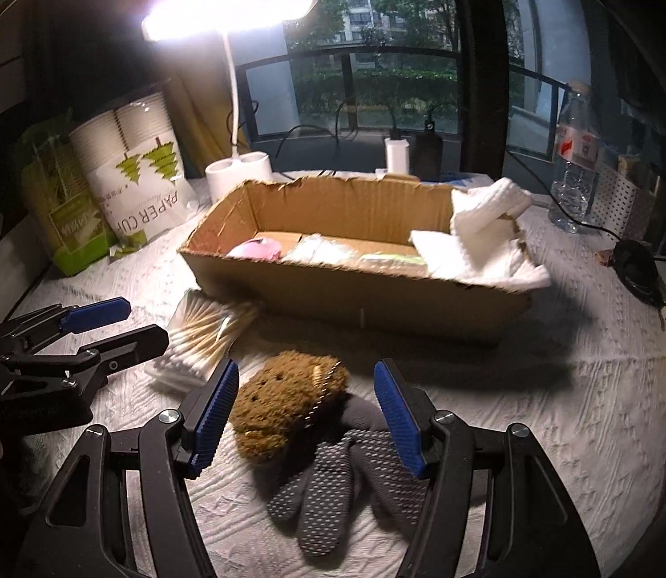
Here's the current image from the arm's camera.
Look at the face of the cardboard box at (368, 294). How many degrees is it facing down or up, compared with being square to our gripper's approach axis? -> down by 41 degrees
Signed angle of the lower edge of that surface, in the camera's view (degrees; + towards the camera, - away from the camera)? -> -54
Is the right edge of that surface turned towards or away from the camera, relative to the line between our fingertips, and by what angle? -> towards the camera by 17 degrees
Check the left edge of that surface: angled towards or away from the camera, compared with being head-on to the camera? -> away from the camera
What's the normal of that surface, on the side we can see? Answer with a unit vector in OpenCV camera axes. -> [-0.23, 0.79, -0.57]
